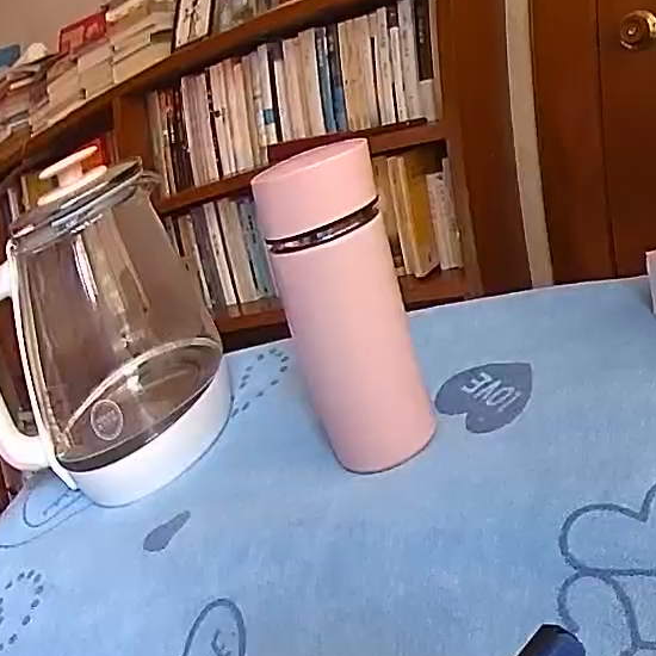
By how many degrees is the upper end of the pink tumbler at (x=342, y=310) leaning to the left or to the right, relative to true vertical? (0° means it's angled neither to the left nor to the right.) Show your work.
Ends: upper (x=303, y=152); lower (x=398, y=463)
Axis, lower to upper (right, down, forward): x=-0.34, y=-0.88, z=-0.33
Up: x=-0.31, y=-0.89, z=-0.32
Result: 2 degrees to the left
